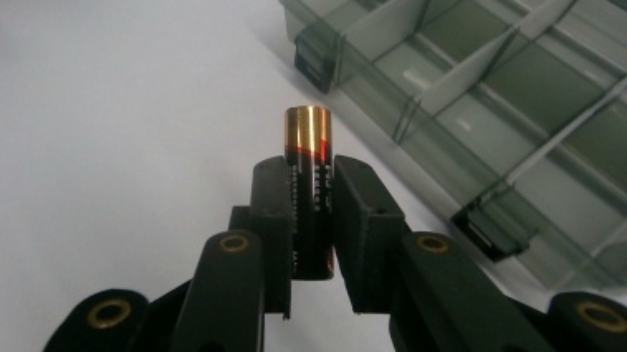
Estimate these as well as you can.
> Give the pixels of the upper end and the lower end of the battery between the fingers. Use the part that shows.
(305, 107) and (317, 279)
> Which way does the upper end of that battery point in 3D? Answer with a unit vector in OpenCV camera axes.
(-0.07, -0.99, 0.15)
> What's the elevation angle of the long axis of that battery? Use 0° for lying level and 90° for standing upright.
13 deg.
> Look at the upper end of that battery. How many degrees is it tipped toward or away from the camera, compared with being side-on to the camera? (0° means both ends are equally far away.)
6 deg away.
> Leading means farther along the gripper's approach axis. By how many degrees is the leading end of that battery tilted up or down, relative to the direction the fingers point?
63 deg up.
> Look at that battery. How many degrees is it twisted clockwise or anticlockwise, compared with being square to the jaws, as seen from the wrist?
4 deg anticlockwise.
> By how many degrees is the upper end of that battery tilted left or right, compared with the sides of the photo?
4 deg left.
